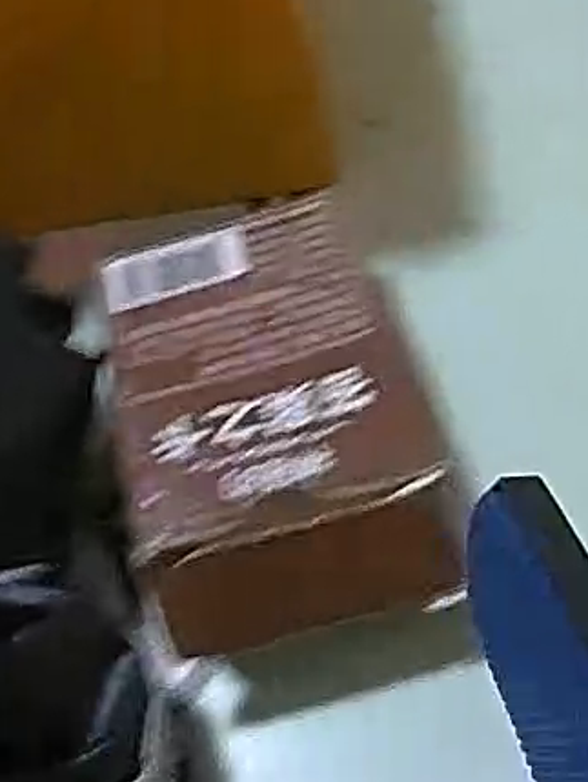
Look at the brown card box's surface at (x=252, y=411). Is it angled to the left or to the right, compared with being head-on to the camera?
Left.
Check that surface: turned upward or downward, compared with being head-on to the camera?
Up.
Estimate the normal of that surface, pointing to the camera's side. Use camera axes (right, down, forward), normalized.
(-0.14, -0.62, -0.77)
